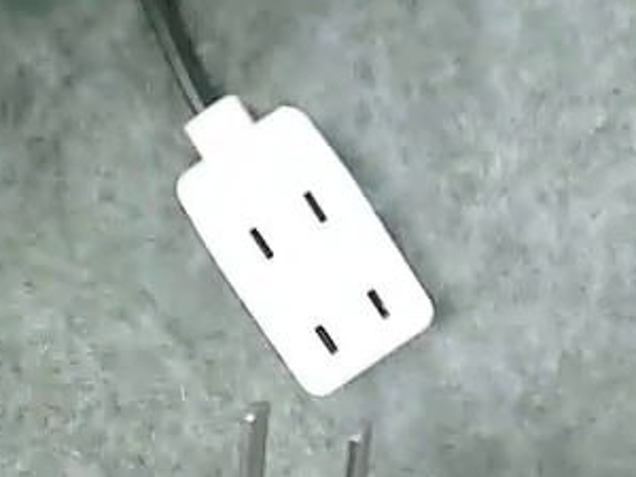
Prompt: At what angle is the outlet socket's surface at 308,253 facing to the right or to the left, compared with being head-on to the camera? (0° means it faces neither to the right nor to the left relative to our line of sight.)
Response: To the right by 3 degrees.

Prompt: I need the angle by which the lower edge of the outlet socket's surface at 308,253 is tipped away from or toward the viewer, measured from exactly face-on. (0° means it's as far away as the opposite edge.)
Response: Away from the viewer by 6 degrees.

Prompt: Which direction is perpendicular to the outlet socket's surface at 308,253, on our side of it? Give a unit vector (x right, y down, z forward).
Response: (0.07, 0.09, -0.99)

